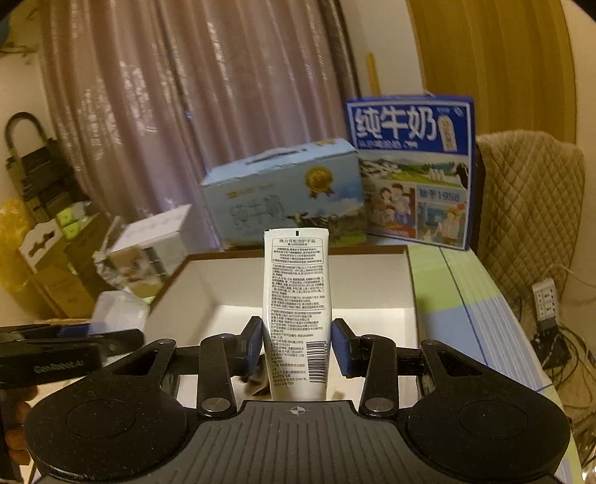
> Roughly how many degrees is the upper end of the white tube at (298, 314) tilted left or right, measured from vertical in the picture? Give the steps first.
Ends: upper (299, 227); lower (296, 401)
Result: Right by 1 deg.
